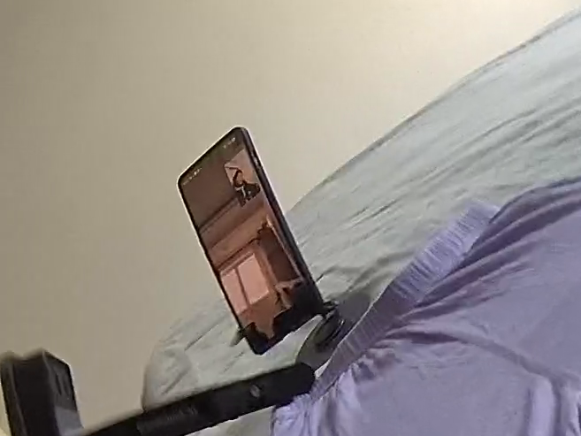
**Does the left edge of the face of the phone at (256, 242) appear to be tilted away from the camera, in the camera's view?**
Yes

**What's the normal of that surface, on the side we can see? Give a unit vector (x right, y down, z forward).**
(-0.50, 0.02, -0.86)

